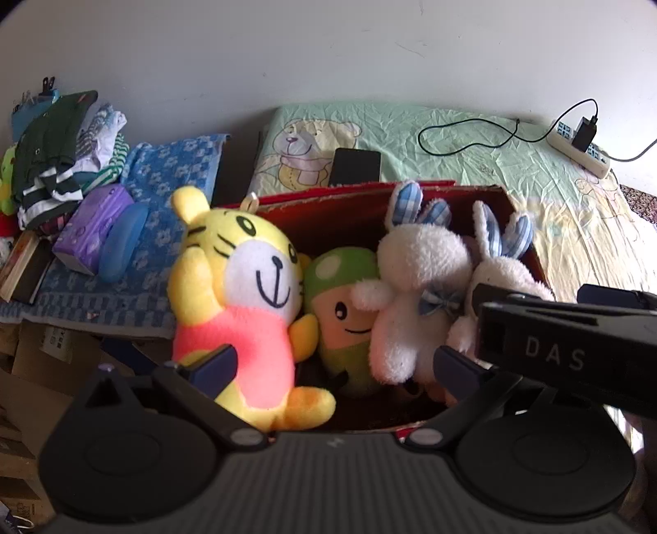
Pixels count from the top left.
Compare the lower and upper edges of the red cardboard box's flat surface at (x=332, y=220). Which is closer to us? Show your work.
Normal (right, down, forward): [0.09, 0.73, -0.67]
Result: the upper edge
